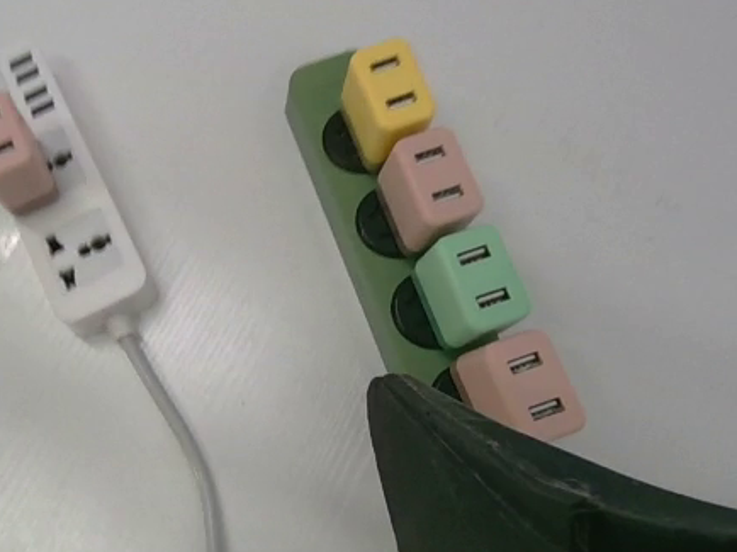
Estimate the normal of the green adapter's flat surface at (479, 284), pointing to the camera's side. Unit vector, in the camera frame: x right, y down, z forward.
(0.14, -0.26, -0.95)
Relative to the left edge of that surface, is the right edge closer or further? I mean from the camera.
further
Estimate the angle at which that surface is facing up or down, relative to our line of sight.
up by 15 deg
